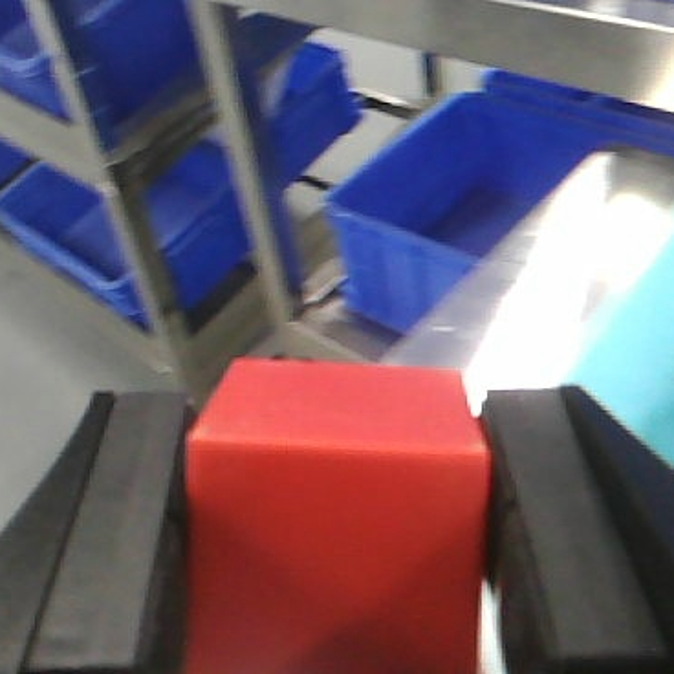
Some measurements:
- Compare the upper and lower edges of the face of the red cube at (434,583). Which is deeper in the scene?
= Lower
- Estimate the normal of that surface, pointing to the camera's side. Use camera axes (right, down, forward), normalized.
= [-0.01, 0.49, -0.87]
